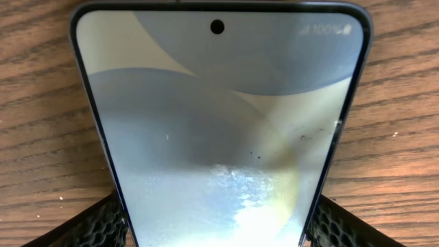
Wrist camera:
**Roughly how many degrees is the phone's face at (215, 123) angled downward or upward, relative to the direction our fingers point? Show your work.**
Normal (right, down, forward): [-0.03, 0.48, -0.88]
Fingers: [0.01, -0.44, 0.90]
Result: down by 3°

